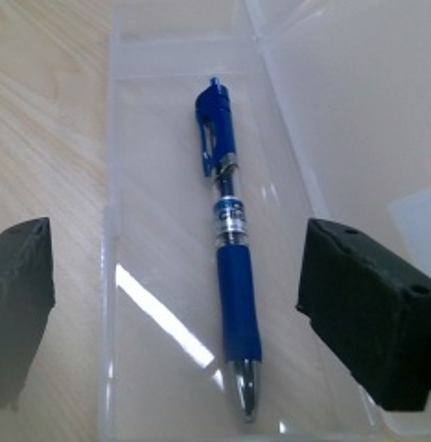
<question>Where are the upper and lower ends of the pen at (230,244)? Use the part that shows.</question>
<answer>(209,78) and (251,420)</answer>
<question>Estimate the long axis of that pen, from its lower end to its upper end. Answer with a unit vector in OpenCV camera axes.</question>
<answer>[-0.08, -0.83, 0.55]</answer>
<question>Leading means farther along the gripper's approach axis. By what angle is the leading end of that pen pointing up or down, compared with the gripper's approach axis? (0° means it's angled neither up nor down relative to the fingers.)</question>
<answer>Up by 38 degrees.</answer>
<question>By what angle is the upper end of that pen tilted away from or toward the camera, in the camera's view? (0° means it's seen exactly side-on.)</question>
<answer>Away by 36 degrees.</answer>
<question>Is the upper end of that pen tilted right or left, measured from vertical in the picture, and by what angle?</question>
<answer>Left by 7 degrees.</answer>
